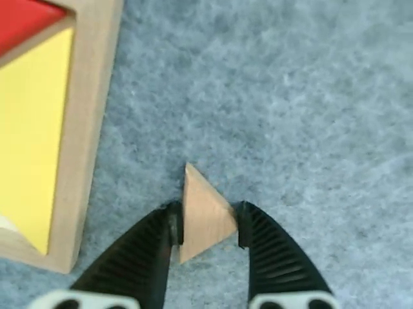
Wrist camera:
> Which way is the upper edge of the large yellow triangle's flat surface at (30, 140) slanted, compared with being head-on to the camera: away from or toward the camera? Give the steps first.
Normal (right, down, forward): x=-0.04, y=0.46, z=-0.89
Result: toward the camera
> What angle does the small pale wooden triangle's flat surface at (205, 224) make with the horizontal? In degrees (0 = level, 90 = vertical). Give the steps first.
Normal (right, down, forward): x=-0.04, y=0.39, z=-0.92
Up: x=-0.07, y=0.44, z=-0.89
Result: 4 deg
